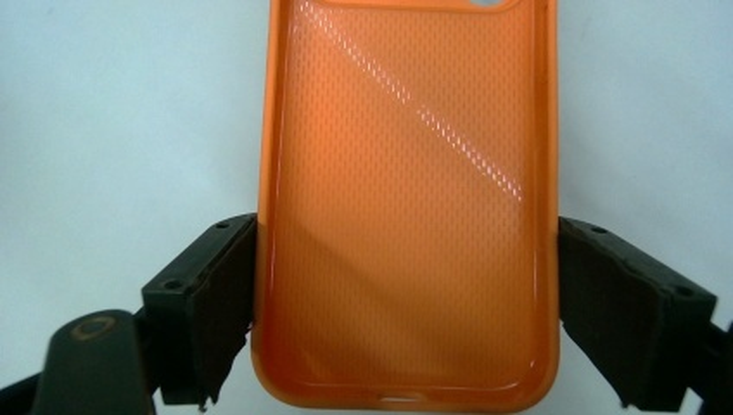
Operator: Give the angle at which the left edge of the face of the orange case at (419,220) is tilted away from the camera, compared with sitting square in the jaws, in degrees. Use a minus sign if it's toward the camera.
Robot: 1
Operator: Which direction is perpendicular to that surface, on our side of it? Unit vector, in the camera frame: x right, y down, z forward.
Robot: [-0.01, -0.10, -1.00]
